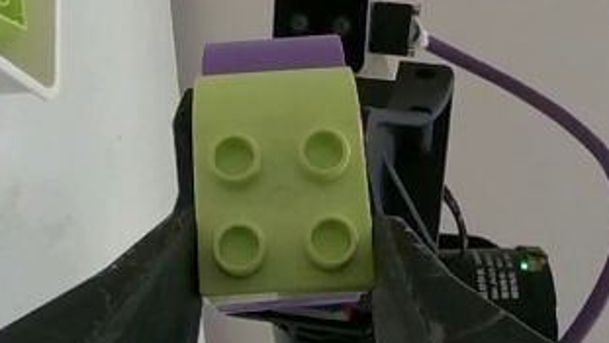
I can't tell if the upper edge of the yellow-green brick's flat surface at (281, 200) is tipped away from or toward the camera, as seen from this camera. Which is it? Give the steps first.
Normal (right, down, forward): (0.08, -0.23, -0.97)
Result: Away
